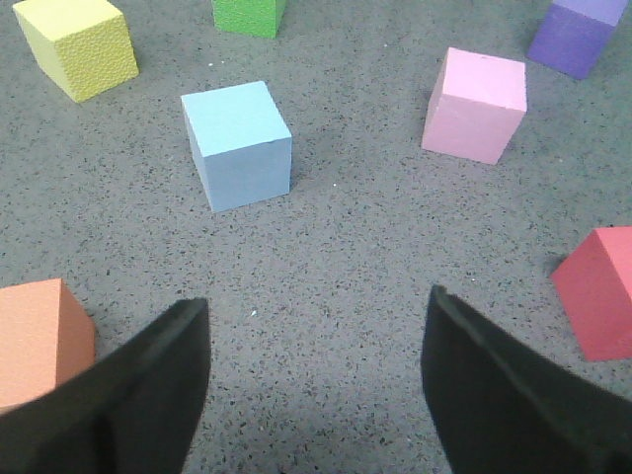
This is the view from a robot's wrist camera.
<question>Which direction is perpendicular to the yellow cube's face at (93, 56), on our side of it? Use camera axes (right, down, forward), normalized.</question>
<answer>[0.71, 0.62, -0.34]</answer>
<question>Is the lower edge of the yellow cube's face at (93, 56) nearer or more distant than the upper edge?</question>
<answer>more distant</answer>
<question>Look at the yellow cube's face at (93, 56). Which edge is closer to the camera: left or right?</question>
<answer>the left edge</answer>
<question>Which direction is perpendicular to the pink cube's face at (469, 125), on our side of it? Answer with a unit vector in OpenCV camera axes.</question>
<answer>[-0.25, 0.80, -0.55]</answer>
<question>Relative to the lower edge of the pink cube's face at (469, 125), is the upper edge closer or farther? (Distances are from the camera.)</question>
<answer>closer</answer>
